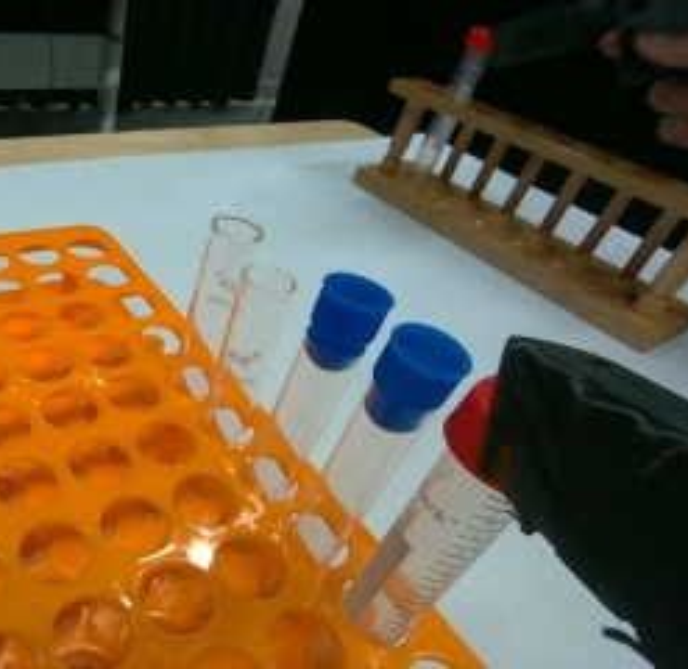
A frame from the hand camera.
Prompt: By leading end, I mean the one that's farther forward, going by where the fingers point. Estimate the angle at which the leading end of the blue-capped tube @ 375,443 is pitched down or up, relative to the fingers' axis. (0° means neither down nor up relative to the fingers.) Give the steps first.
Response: Ends: lower 308,551; upper 443,332
Axis, upper to lower (right, down, forward): (-0.33, 0.74, 0.59)
Fingers: (-0.32, -0.30, 0.90)
Result: 65 deg down

